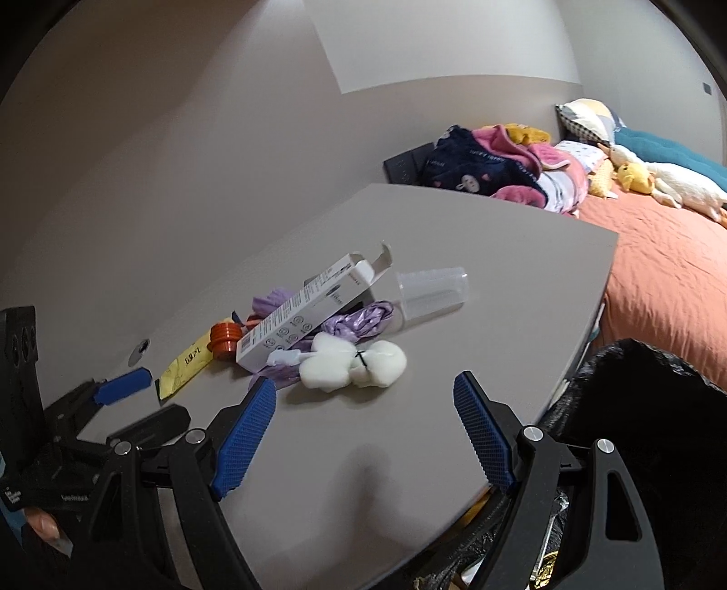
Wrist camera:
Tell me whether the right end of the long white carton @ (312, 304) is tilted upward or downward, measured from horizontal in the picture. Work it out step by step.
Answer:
Ends: right (389, 247); left (238, 363)
Result: up
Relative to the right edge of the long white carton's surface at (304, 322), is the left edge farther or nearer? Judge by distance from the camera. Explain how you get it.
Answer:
Normal (right, down, forward): [0.30, 0.55, -0.78]
Result: nearer
